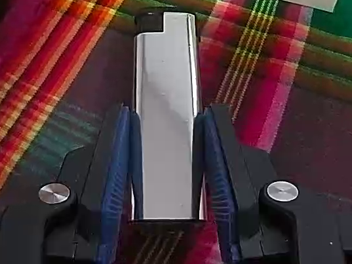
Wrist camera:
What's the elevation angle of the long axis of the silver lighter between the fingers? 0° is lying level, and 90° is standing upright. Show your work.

Ends: upper [166, 7]; lower [167, 222]
Axis, lower to upper (right, down, forward): x=-0.02, y=-0.94, z=0.34
Up: x=-0.03, y=-0.38, z=-0.92
Result: 3°

